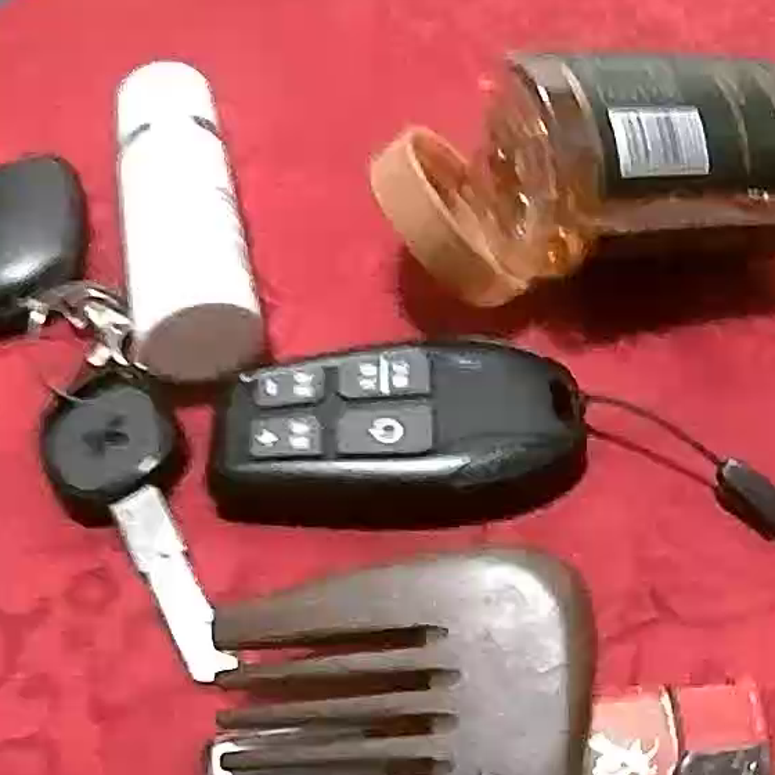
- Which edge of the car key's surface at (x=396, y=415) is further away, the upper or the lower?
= upper
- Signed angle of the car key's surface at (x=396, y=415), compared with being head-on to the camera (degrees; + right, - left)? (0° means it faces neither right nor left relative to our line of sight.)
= -5
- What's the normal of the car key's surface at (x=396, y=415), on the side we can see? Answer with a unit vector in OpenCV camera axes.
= x=-0.08, y=-0.62, z=-0.78
